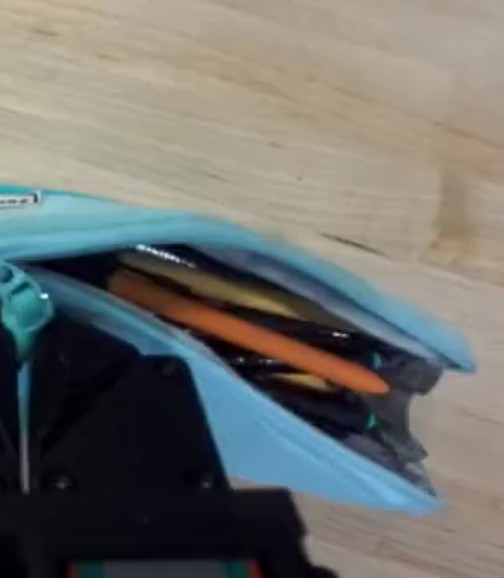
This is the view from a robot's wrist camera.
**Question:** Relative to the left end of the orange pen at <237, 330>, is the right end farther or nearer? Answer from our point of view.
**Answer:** farther

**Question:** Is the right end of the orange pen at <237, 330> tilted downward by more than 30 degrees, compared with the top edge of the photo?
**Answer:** no

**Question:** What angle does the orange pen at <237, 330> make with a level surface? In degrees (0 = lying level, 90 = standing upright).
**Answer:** 1 degree

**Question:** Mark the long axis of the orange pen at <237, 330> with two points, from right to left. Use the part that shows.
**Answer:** <388, 389> and <108, 280>

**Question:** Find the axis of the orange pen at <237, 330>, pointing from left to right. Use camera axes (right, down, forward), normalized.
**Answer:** [0.87, 0.36, 0.34]

